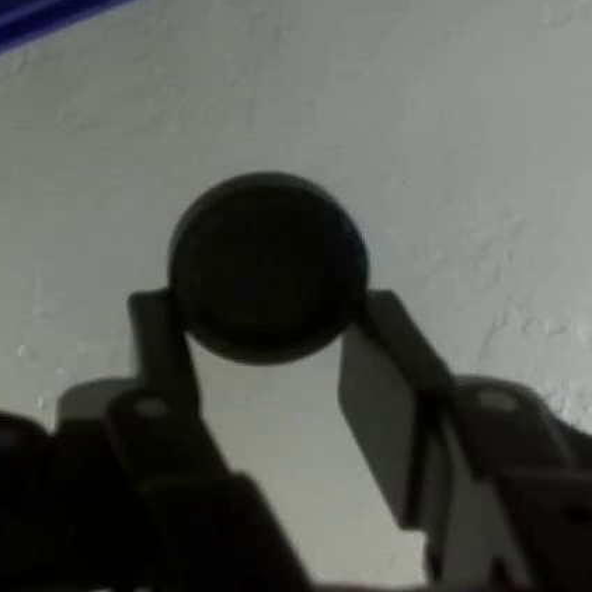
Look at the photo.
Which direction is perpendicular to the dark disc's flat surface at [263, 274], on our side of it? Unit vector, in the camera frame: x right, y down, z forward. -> [0.10, 0.00, -1.00]
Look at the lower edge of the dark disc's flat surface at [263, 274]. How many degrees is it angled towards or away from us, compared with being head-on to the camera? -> 1° towards
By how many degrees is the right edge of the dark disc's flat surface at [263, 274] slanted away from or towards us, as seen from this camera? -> 4° away
